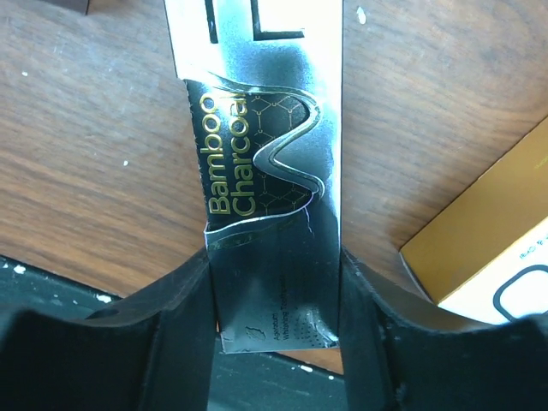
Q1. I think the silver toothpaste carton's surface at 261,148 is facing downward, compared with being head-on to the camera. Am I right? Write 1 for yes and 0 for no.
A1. 1

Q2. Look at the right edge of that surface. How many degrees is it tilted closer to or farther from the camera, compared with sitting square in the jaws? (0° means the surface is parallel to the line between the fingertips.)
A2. 1 degree farther

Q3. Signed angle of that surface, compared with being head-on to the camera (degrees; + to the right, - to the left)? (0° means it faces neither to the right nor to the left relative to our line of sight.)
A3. -2

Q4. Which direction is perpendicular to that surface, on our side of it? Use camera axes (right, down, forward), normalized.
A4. (0.00, 0.32, -0.95)

